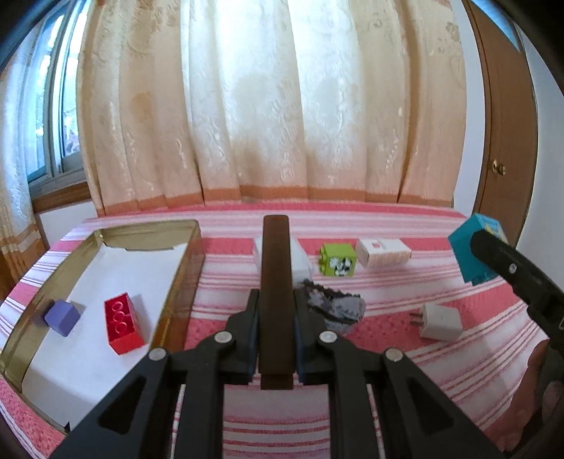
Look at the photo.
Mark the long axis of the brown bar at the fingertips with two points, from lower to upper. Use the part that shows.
(276, 389) and (276, 215)
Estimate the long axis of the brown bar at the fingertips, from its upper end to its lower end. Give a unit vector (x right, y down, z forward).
x=0.02, y=0.74, z=-0.67
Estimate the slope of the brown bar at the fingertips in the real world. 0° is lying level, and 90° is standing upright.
21°
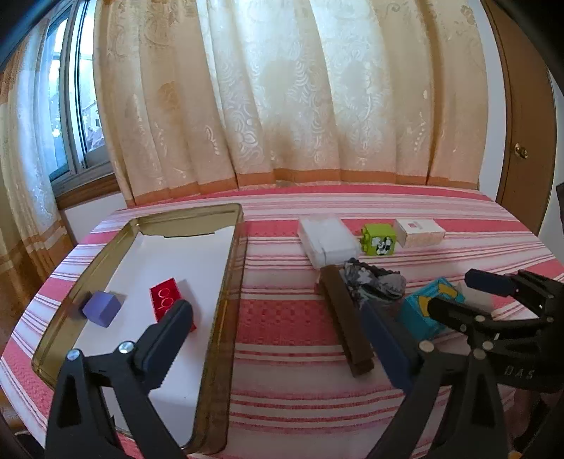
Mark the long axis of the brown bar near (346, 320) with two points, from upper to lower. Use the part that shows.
(324, 266) and (365, 373)
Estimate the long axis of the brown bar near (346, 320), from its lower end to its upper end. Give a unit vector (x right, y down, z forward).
x=-0.21, y=-0.66, z=0.72
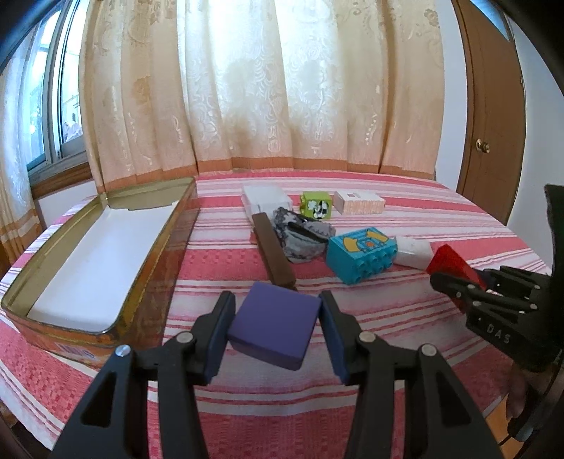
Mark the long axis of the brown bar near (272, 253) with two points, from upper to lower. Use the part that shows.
(256, 214) and (289, 293)
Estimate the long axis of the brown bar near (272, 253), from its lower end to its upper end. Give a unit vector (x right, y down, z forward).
x=-0.32, y=-0.63, z=0.71
